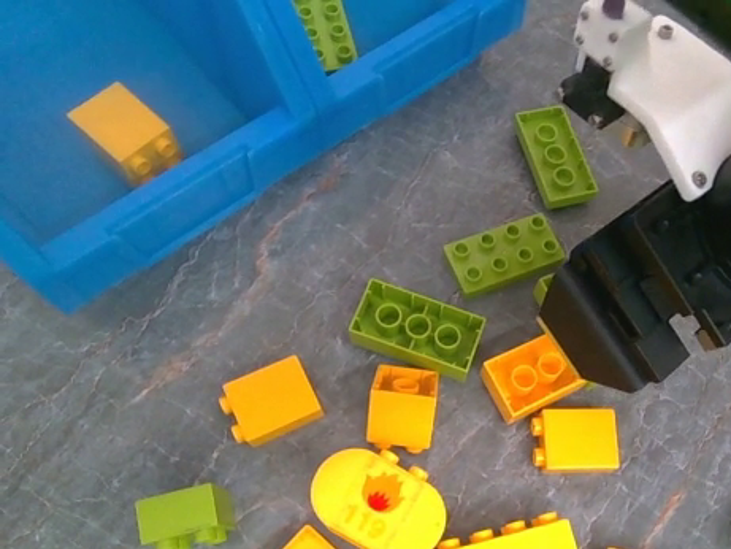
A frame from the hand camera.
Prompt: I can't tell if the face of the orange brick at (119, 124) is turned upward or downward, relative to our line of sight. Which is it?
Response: upward

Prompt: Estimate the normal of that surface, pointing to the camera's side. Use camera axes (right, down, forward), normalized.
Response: x=-0.05, y=-0.43, z=-0.90

